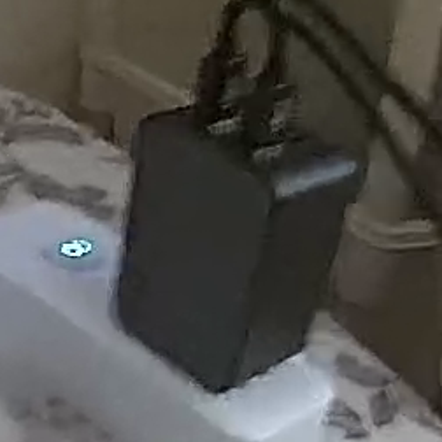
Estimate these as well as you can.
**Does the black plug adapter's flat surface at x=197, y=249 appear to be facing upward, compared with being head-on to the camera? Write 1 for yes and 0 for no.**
0

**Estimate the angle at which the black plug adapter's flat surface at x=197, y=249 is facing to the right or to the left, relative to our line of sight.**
left by 38°

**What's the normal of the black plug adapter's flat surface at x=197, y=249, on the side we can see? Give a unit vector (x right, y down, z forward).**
x=-0.57, y=0.29, z=-0.77

